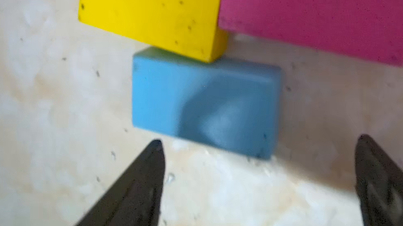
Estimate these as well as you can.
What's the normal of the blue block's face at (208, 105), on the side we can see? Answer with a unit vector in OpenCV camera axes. x=-0.44, y=0.41, z=-0.80
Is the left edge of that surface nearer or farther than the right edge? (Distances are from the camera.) farther
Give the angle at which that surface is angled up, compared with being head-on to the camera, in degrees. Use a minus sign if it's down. -26
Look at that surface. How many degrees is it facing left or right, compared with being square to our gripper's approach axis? left by 16 deg
